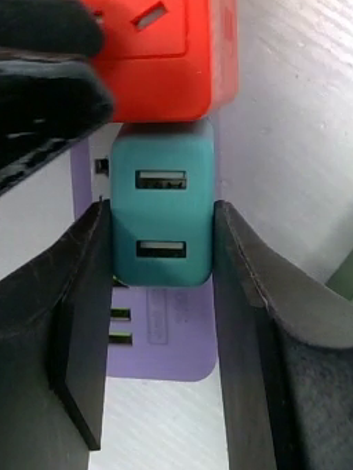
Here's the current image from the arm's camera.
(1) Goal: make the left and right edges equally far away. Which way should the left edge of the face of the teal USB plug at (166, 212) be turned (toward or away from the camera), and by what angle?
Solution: Turn it toward the camera by 6°
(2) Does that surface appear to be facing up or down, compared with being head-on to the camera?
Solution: Down
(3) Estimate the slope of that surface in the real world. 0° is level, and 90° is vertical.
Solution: 5°
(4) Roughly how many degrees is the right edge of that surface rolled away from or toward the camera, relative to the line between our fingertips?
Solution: Toward by 6°
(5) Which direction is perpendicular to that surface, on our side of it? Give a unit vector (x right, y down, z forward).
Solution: x=-0.09, y=0.32, z=-0.94
